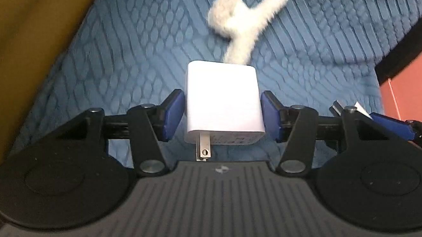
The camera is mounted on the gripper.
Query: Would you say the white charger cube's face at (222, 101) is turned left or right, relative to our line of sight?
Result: right
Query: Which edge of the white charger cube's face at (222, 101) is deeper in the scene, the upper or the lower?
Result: upper
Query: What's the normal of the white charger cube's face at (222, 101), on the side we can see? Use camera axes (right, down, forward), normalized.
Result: x=0.17, y=-0.41, z=-0.89
